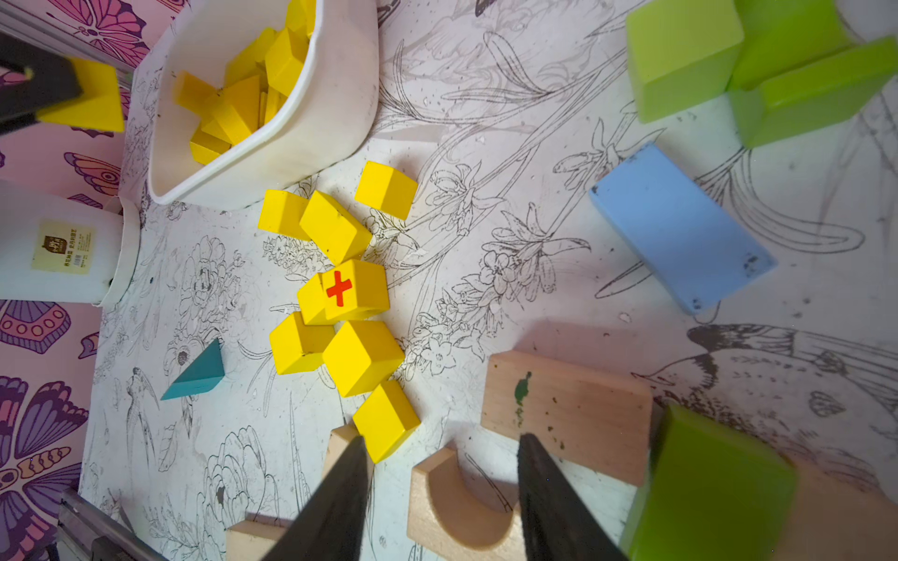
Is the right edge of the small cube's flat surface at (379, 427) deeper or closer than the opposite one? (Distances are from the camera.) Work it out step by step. Normal (right, down, forward): [-0.50, -0.11, -0.86]
Result: closer
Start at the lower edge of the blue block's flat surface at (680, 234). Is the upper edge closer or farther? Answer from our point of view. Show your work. Normal (right, down, forward): [-0.50, -0.11, -0.86]
Result: farther
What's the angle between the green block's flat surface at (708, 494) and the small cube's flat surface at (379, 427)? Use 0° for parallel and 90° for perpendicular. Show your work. Normal (right, down, forward): [-0.51, -0.12, -0.85]
Other normal: [-0.50, -0.11, -0.86]
Result: 1 deg
